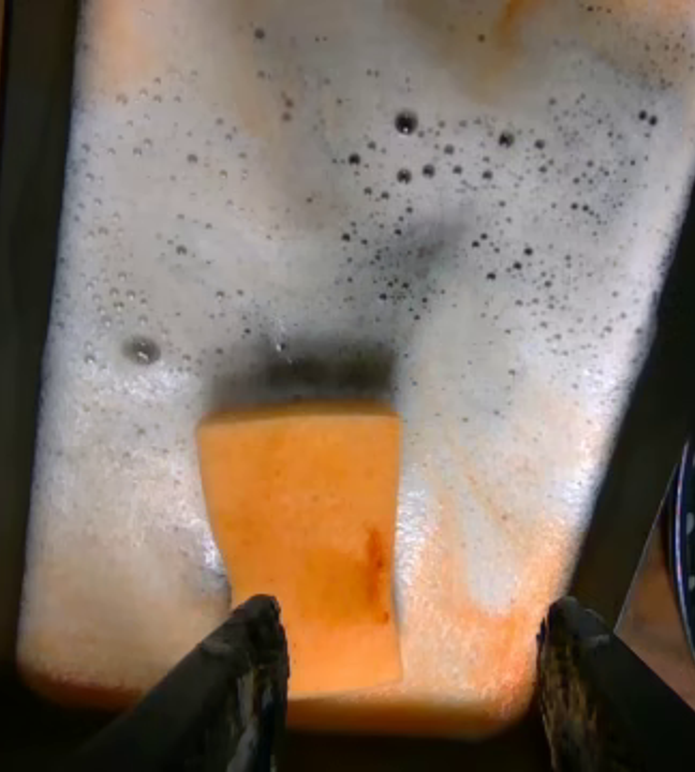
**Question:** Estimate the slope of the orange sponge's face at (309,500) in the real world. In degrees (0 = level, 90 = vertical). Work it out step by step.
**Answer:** Normal (right, down, forward): [0.02, 0.27, -0.96]
Up: [0.07, 0.30, -0.95]
Result: 3°

